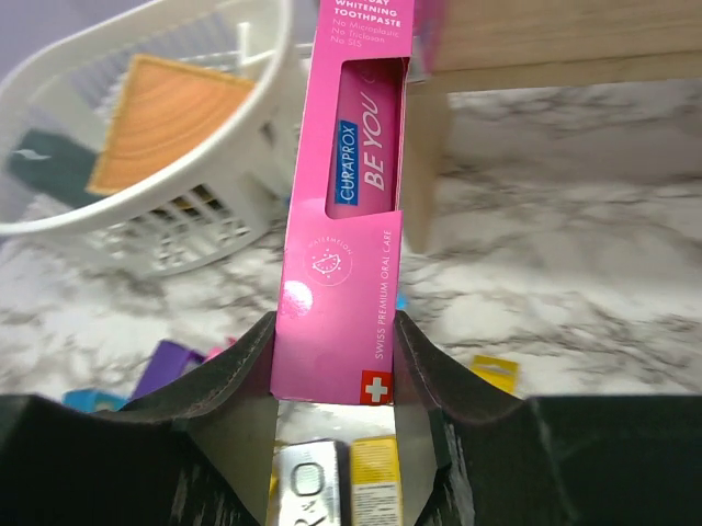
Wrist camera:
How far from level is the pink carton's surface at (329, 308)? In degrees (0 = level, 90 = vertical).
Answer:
27°
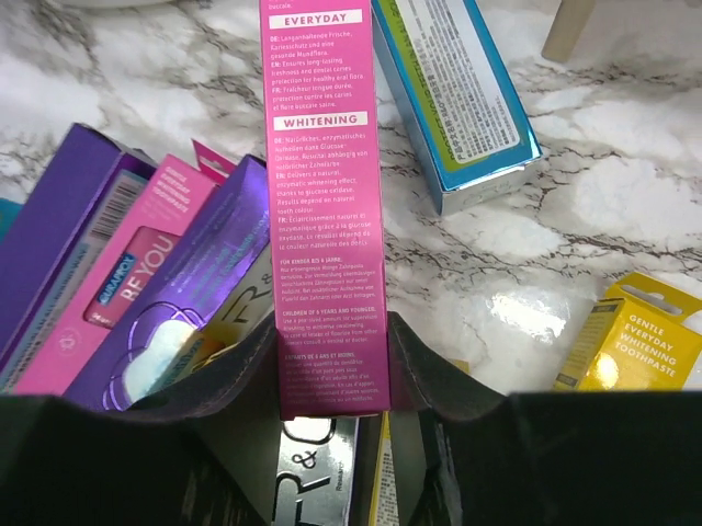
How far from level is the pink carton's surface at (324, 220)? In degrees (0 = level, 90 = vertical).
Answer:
11°
